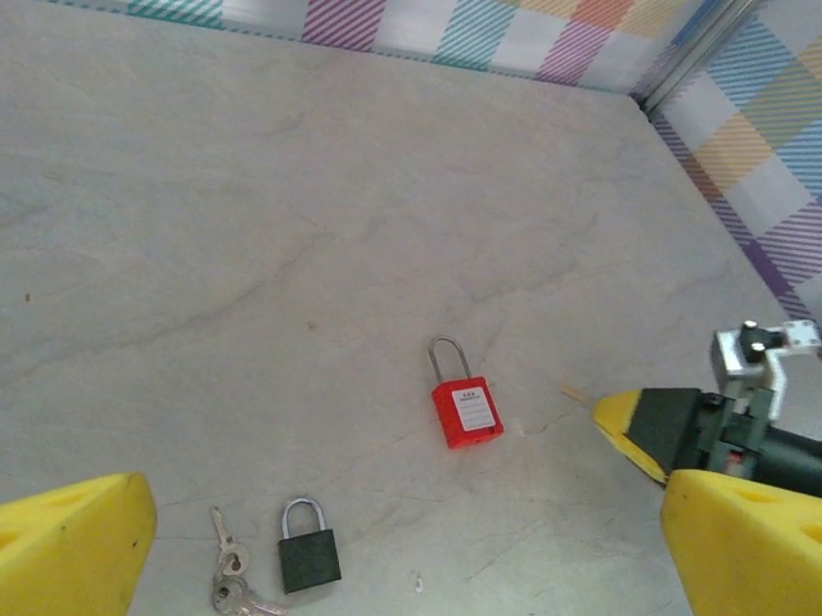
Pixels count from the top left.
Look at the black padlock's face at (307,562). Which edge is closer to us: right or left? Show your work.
Normal (right, down, forward): (0.38, -0.46, -0.80)
Result: Left
